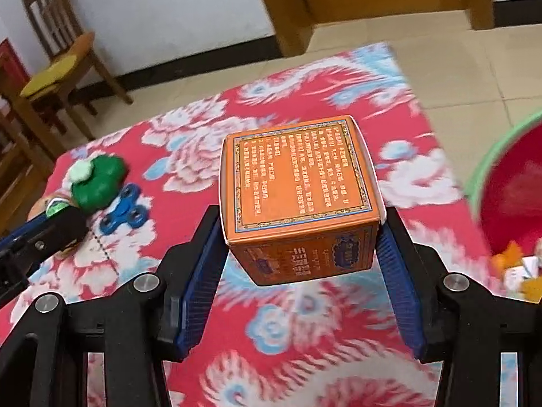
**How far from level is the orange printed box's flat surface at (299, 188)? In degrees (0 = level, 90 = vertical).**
16°

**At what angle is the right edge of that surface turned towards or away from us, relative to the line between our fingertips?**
Towards us by 6°

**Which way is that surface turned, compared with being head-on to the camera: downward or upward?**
Upward

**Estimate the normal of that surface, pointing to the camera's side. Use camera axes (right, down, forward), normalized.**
(-0.18, -0.46, -0.87)

